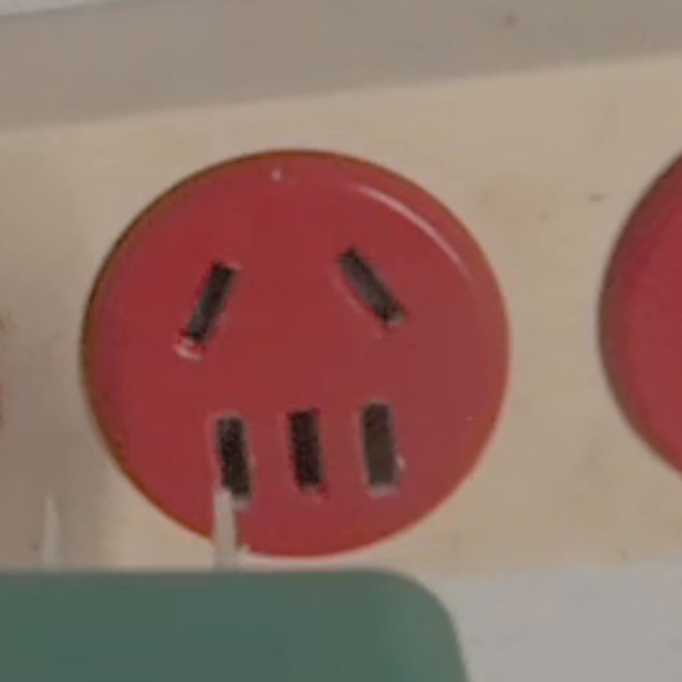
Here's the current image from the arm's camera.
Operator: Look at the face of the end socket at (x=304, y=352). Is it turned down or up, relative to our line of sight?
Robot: down
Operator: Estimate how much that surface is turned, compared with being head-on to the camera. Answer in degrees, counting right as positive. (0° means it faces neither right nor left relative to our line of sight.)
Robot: 6
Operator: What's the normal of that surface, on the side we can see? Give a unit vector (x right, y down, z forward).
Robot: (0.12, 0.47, -0.87)
